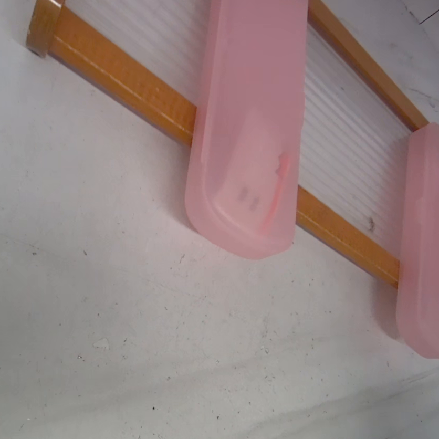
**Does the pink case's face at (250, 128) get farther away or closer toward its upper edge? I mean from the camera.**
Farther away

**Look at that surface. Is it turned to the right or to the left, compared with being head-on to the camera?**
To the right

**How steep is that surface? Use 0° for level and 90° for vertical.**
2°

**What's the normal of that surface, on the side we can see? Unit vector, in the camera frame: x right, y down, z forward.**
x=0.67, y=-0.33, z=-0.66

